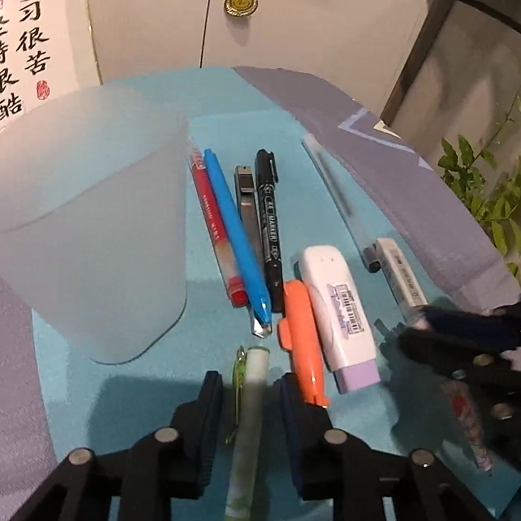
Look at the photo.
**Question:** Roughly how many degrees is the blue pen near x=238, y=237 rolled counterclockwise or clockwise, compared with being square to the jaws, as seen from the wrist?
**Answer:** 22 degrees counterclockwise.

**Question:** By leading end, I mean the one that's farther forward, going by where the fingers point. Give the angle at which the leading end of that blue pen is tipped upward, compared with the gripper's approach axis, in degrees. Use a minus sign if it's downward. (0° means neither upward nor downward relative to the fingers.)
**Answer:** 50

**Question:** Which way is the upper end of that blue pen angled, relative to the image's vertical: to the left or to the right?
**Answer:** To the left.

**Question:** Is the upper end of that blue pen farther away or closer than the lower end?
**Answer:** Farther away.

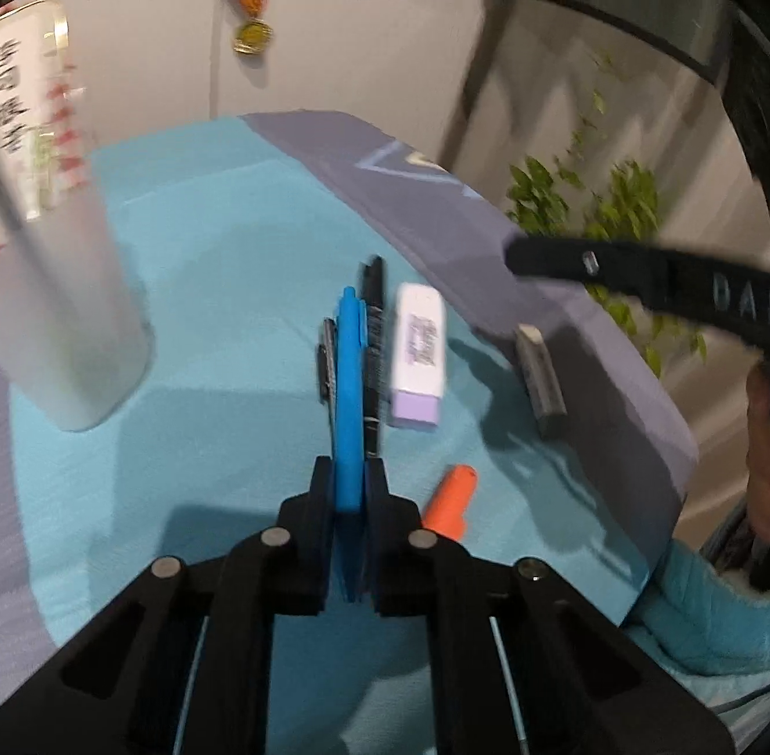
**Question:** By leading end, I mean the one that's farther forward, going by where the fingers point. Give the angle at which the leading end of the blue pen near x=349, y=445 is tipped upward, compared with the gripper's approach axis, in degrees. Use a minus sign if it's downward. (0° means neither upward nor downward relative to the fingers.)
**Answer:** 44

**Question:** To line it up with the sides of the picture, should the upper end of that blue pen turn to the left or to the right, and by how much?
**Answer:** Turn it 1 degree to the left.

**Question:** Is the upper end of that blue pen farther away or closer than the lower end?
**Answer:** Farther away.

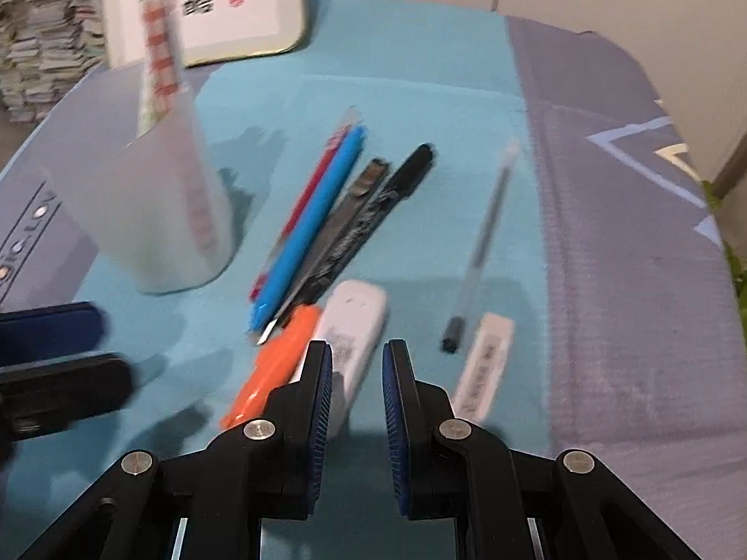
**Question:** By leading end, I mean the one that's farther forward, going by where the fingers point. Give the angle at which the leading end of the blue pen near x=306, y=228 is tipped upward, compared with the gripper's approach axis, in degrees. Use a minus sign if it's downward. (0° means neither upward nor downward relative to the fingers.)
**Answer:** 40

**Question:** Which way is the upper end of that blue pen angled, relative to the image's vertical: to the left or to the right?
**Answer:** To the right.

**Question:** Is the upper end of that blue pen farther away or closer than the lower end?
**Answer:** Farther away.

